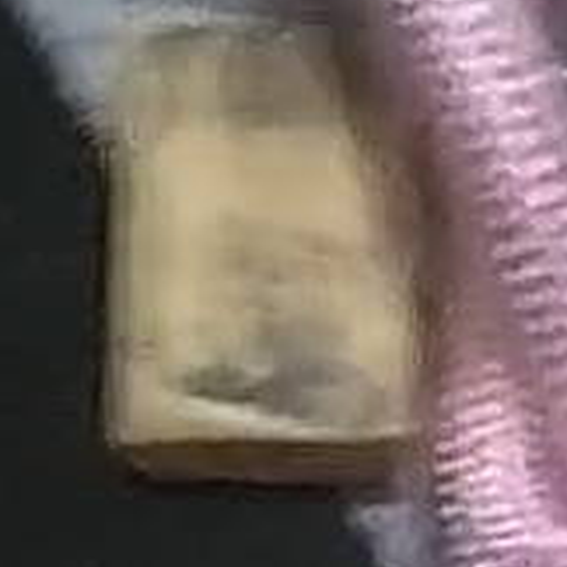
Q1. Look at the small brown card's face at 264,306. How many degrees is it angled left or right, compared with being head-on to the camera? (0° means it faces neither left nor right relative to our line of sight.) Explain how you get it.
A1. Normal (right, down, forward): (0.04, -0.38, -0.93)
Result: 2 deg right

